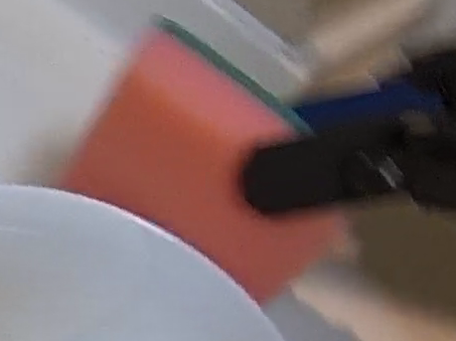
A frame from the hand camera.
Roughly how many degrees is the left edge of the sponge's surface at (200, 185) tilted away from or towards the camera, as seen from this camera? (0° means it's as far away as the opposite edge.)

4° away from the camera.

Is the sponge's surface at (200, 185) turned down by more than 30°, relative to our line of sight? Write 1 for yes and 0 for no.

0

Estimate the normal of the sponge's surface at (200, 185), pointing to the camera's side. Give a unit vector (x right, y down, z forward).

x=-0.04, y=0.27, z=-0.96

